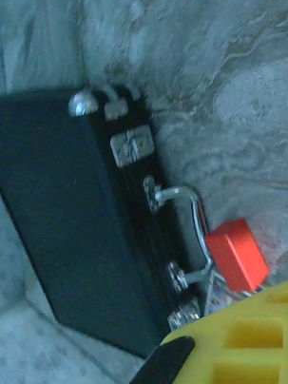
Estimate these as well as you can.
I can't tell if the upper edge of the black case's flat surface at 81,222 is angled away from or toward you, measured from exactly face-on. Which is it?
Toward me.

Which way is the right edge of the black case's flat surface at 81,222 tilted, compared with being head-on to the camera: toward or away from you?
Toward me.

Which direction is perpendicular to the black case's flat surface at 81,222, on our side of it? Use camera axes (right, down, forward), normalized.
(-0.72, 0.42, -0.56)

